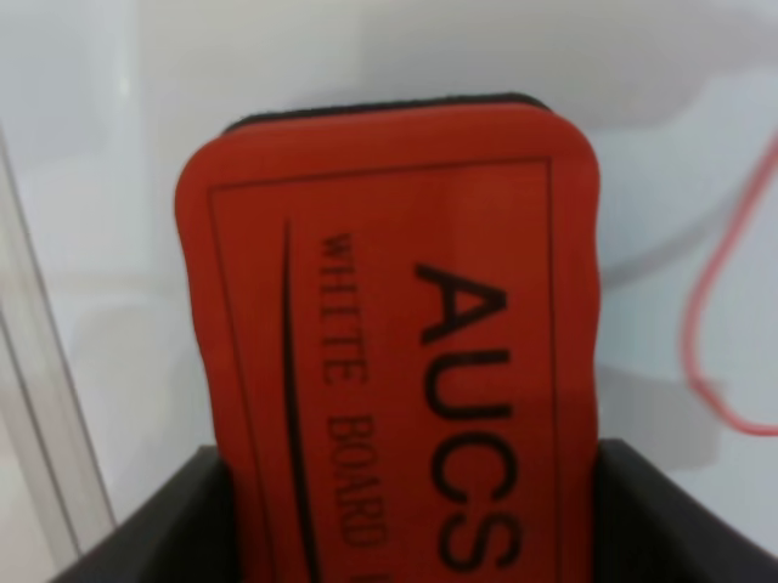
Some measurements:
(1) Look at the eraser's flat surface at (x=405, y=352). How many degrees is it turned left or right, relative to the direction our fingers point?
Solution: Left by 1°.
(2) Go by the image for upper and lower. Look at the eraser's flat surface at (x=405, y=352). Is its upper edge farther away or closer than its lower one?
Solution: Closer.
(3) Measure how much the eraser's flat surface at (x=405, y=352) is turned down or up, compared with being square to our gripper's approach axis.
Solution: Up by 8°.
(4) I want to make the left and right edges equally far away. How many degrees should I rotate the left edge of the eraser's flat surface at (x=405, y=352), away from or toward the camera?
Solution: Turn it away from the camera by 2°.
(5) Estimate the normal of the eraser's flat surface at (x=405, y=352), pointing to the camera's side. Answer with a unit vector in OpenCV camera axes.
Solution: x=0.02, y=0.26, z=-0.97
